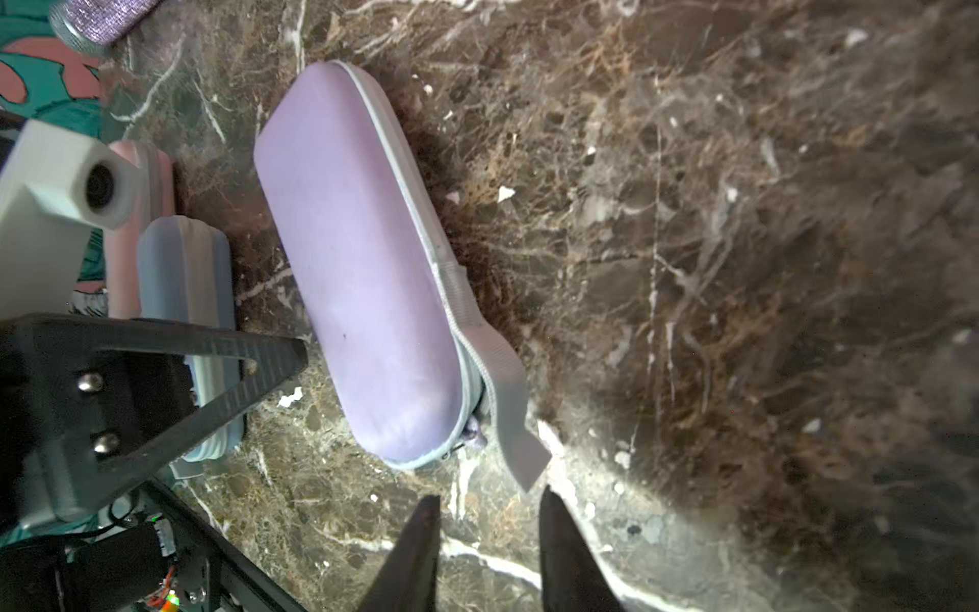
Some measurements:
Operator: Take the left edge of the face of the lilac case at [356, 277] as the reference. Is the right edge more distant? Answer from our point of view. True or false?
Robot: False.
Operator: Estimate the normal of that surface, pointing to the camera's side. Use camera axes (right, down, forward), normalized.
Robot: (-0.54, 0.03, -0.84)
